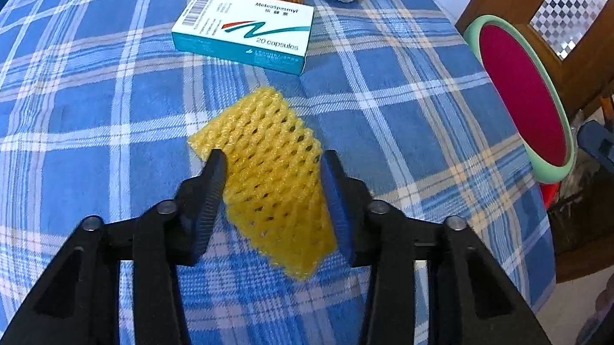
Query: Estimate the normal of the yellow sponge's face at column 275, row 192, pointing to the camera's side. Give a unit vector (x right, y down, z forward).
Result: x=0.08, y=-0.23, z=-0.97
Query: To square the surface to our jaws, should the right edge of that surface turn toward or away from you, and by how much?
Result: turn it 2 degrees away from me
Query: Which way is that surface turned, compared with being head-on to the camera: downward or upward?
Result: upward
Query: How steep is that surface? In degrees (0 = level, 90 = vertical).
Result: 7 degrees
